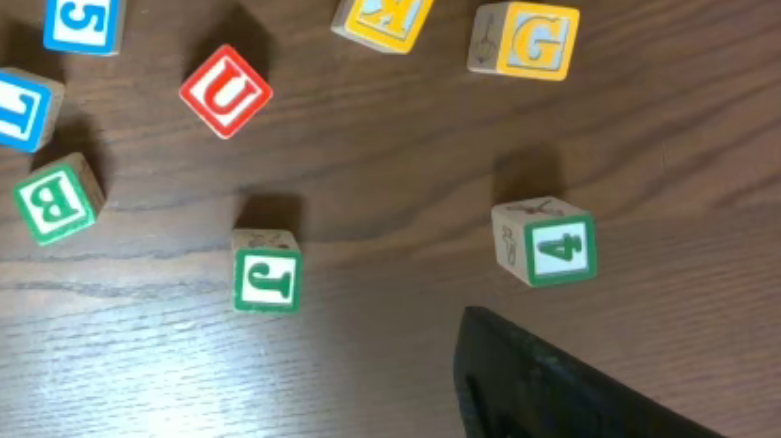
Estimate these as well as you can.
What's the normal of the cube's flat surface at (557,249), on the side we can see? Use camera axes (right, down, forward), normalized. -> x=0.27, y=0.27, z=-0.92
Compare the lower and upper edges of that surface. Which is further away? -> lower
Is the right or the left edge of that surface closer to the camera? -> left
